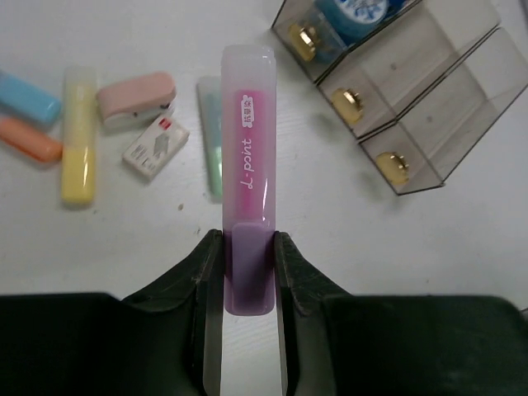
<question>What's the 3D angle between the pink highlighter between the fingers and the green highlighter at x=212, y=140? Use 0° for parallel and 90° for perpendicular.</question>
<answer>11°</answer>
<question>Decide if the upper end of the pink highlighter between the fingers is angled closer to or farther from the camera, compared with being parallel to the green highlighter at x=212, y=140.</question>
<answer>closer</answer>
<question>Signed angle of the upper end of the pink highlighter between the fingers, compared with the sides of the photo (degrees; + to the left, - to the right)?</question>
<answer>0</answer>
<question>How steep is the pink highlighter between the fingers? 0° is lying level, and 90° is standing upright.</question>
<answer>10°</answer>
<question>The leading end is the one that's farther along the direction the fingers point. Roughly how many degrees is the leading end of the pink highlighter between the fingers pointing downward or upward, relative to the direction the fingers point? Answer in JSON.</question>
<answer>{"direction": "up", "degrees": 41}</answer>
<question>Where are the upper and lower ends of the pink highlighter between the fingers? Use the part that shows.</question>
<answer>x=250, y=45 and x=249, y=315</answer>
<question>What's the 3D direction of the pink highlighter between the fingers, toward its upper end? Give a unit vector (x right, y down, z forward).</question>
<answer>[0.00, -1.00, -0.02]</answer>
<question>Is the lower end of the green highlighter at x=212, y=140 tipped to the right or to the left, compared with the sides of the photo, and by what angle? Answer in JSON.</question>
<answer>{"direction": "right", "degrees": 4}</answer>
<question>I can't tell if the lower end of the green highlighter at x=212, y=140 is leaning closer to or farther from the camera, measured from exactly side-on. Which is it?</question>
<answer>closer</answer>
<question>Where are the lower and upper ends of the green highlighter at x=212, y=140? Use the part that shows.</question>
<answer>x=217, y=200 and x=208, y=77</answer>
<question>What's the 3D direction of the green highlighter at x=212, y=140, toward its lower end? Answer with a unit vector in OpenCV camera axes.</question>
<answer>[0.09, 0.99, -0.15]</answer>
